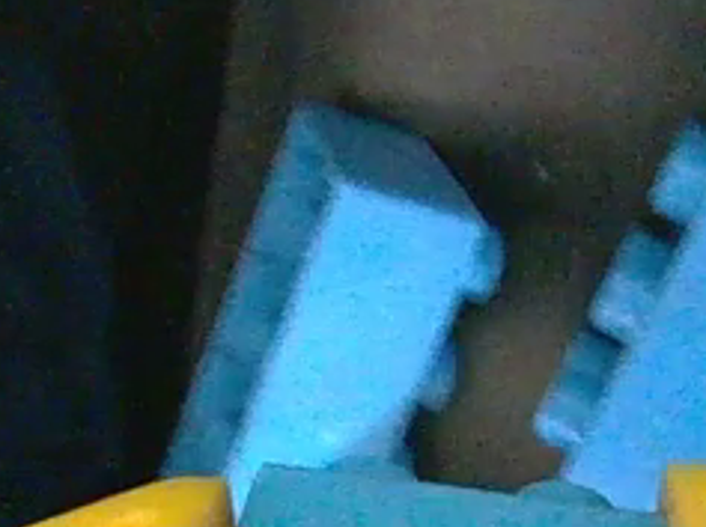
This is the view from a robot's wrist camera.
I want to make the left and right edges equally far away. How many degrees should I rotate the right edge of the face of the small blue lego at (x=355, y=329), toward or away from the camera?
Turn it 5 degrees toward the camera.
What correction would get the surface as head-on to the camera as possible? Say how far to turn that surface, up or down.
Turn it 26 degrees up.
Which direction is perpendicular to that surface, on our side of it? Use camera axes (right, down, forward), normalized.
x=0.07, y=0.39, z=-0.92
